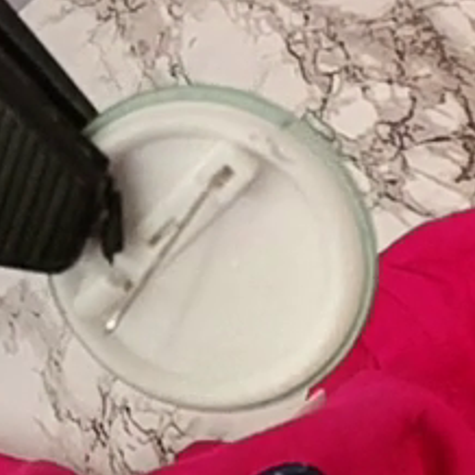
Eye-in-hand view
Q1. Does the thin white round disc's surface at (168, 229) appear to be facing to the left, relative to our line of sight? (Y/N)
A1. Y

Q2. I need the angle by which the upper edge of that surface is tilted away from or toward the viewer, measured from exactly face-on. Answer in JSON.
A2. {"direction": "toward", "degrees": 25}

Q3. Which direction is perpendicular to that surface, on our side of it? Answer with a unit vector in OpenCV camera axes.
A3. x=-0.19, y=0.42, z=-0.89

